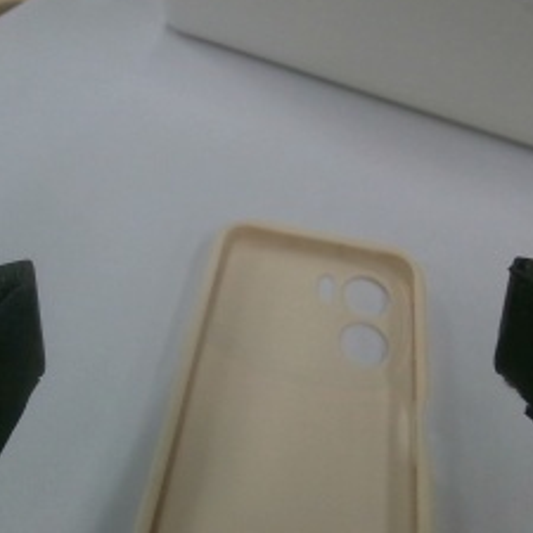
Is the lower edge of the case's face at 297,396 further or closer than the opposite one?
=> closer
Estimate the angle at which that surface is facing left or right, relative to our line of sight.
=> right by 12 deg
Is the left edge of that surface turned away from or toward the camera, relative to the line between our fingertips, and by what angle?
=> toward by 4 deg
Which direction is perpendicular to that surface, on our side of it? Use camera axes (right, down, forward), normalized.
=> (0.15, -0.58, -0.80)
